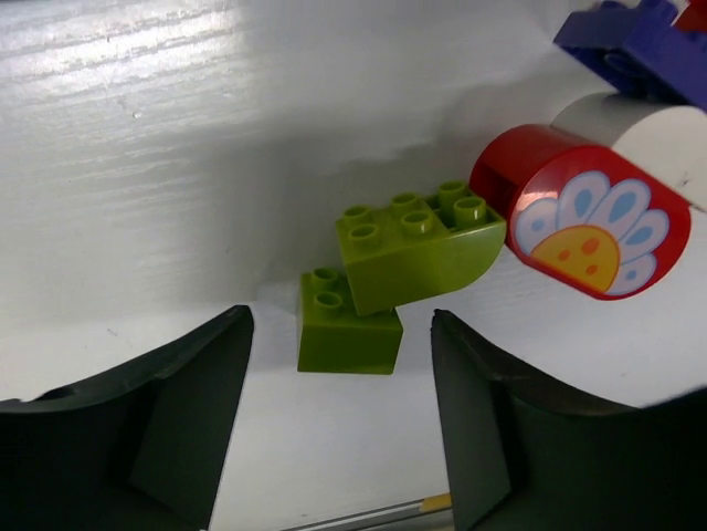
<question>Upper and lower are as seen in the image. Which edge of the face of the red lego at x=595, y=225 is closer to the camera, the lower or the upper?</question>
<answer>The upper edge</answer>
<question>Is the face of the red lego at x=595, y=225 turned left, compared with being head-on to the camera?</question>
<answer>No</answer>
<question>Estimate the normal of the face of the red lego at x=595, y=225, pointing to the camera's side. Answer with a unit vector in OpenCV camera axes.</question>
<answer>x=0.11, y=0.47, z=-0.88</answer>
